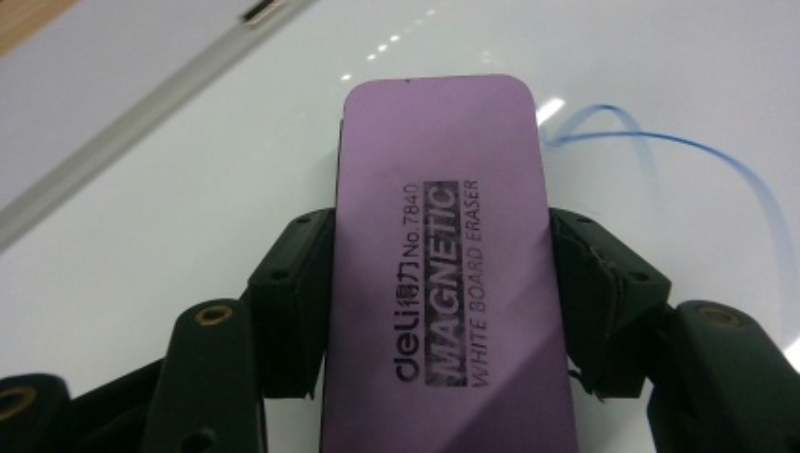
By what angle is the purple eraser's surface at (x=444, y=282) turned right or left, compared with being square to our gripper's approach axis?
Left by 4°.
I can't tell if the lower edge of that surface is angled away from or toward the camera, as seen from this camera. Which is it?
Toward the camera.
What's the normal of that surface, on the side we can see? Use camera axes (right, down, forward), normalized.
[-0.05, -0.33, -0.94]
